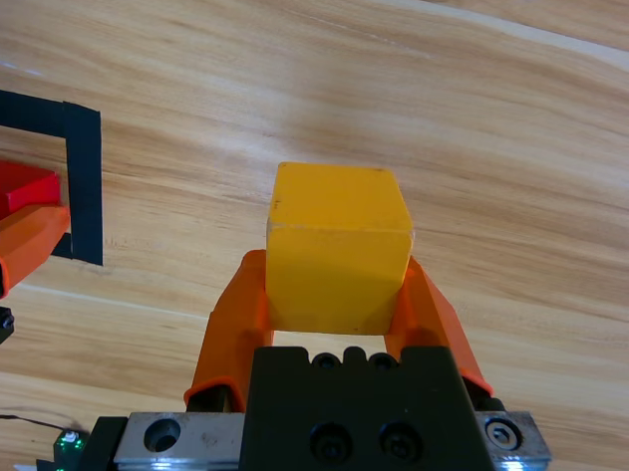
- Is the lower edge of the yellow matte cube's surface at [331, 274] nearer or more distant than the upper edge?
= More distant
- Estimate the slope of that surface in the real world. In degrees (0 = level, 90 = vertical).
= 4 degrees
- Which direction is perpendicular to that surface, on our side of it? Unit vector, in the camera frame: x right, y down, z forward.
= [0.01, 0.51, -0.86]
